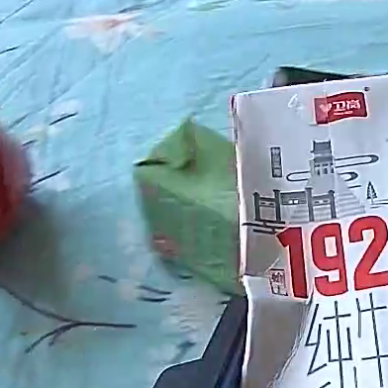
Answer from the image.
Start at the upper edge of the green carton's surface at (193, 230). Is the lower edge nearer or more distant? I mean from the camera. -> More distant
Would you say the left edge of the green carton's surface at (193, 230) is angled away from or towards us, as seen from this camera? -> Away
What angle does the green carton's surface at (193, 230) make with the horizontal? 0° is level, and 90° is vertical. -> 89 deg
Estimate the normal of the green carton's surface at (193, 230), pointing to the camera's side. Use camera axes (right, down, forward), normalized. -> (-0.57, 0.63, -0.54)
